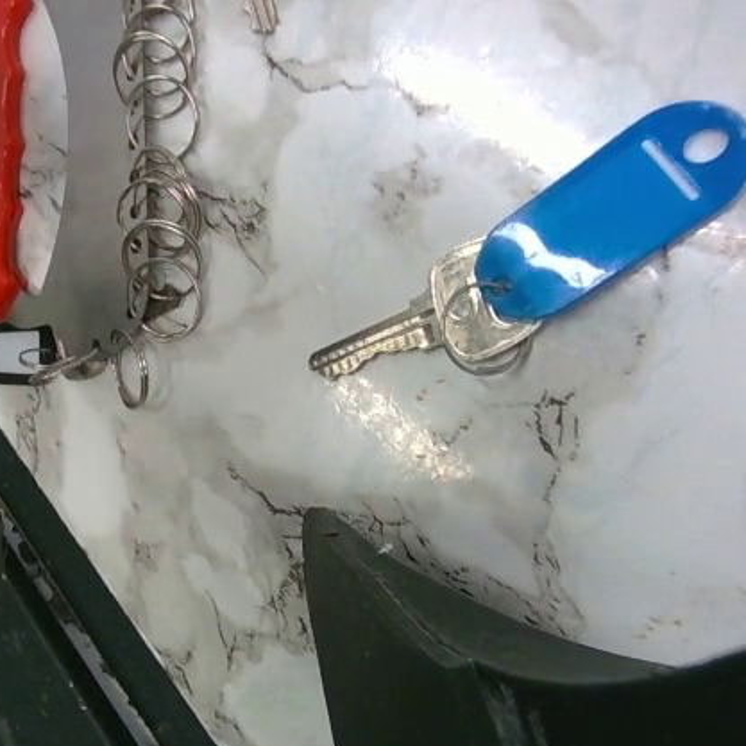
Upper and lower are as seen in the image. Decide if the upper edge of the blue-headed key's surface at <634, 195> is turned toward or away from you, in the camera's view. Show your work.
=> Normal (right, down, forward): x=-0.32, y=-0.16, z=-0.94
Result: away
